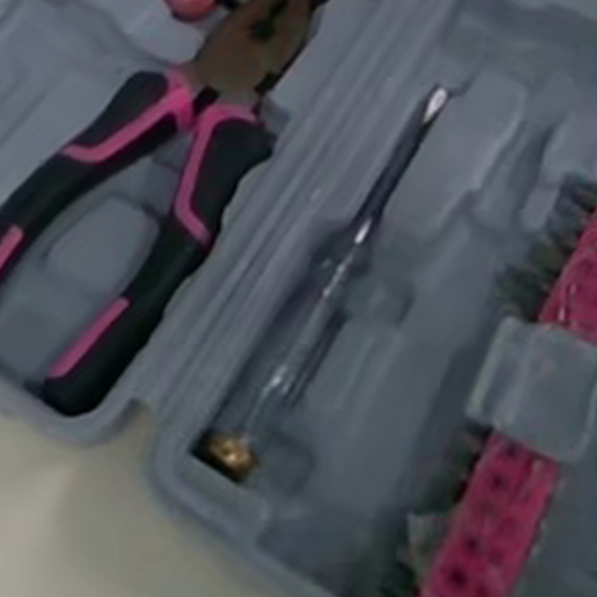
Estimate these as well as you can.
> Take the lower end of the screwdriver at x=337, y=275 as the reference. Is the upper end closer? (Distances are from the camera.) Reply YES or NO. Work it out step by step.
Ends: upper x=439, y=85; lower x=228, y=478
Axis, lower to upper (right, down, forward): x=0.47, y=-0.80, z=0.36
Result: NO
